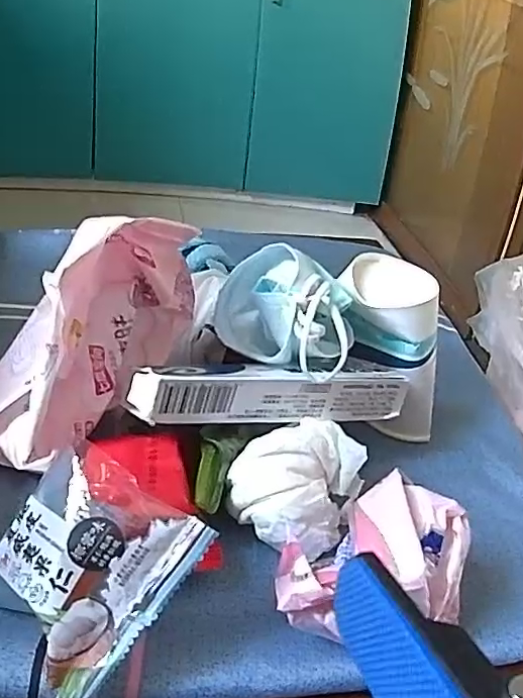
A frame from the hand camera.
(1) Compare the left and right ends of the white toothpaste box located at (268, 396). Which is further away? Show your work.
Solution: Ends: right (409, 393); left (125, 398)
Axis, left to right (right, down, forward): (0.88, 0.01, 0.48)
Result: the right end
